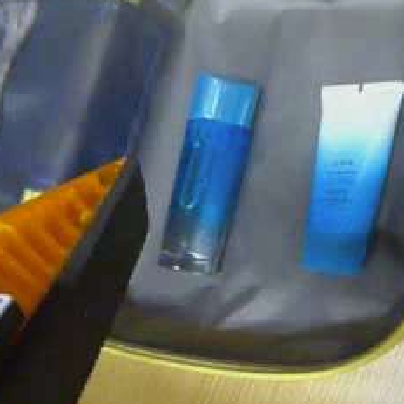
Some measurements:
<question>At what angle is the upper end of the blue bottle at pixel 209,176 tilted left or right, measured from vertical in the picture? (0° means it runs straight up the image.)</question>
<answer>Right by 13 deg</answer>
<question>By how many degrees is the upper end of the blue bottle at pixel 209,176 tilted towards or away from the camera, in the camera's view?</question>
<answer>Towards by 1 deg</answer>
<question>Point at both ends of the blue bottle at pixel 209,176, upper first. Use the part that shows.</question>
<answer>232,78 and 187,273</answer>
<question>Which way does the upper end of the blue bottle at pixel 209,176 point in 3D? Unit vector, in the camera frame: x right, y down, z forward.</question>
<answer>[0.20, -0.98, -0.07]</answer>
